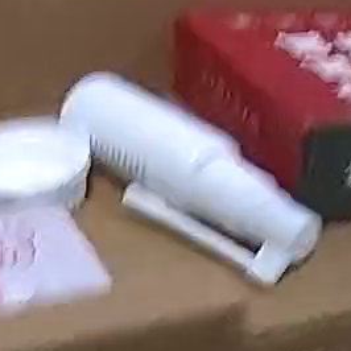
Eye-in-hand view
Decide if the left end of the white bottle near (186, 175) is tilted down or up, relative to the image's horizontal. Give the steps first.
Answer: Ends: left (72, 87); right (297, 268)
Result: Up
